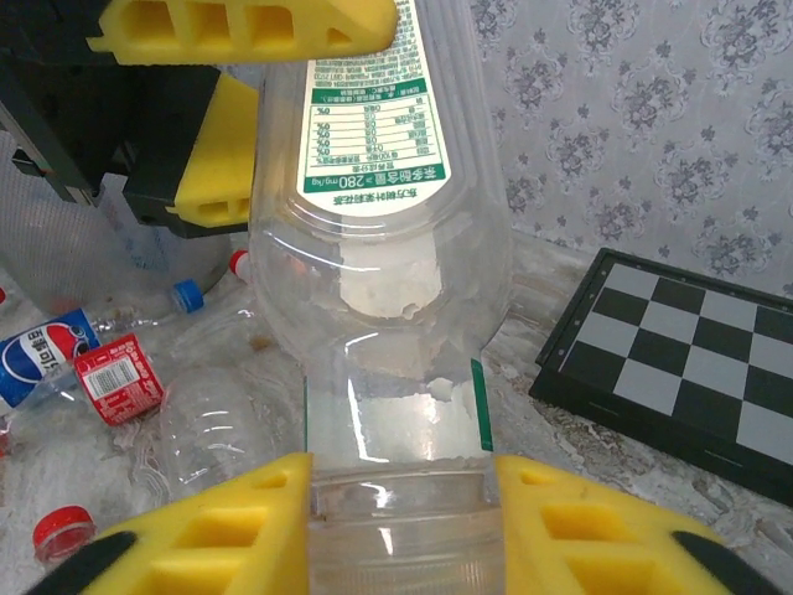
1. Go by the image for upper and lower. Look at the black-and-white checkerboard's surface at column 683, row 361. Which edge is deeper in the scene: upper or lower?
Upper.
